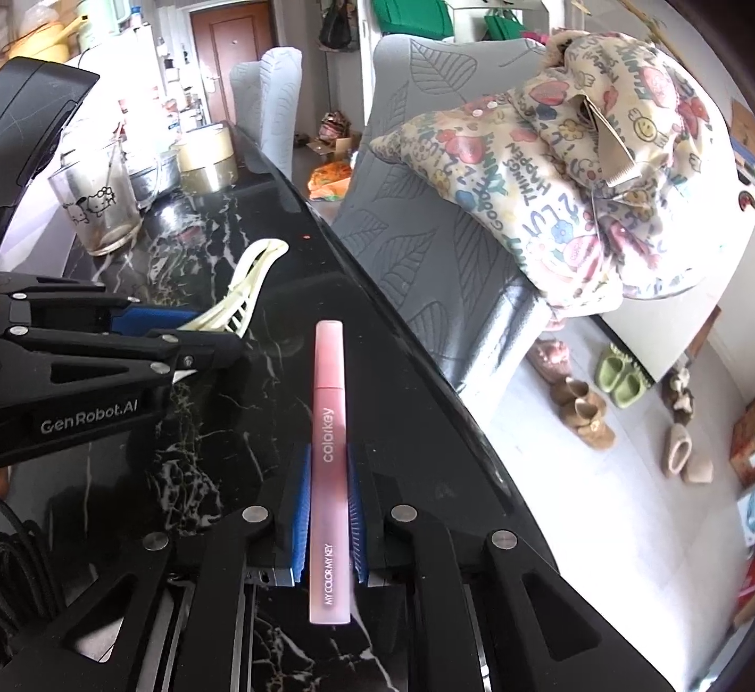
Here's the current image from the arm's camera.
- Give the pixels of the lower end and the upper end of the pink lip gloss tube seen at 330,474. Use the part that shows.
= 330,624 and 329,321
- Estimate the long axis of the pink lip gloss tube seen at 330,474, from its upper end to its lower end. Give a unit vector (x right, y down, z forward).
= (0.09, 0.78, -0.62)
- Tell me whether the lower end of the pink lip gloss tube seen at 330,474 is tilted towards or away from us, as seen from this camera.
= towards us
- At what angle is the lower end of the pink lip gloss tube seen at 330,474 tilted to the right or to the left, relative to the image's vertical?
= 0 deg
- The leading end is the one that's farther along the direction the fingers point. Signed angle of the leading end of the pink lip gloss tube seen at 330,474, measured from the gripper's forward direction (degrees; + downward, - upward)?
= -39
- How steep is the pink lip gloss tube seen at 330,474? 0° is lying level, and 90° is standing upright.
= 3 deg
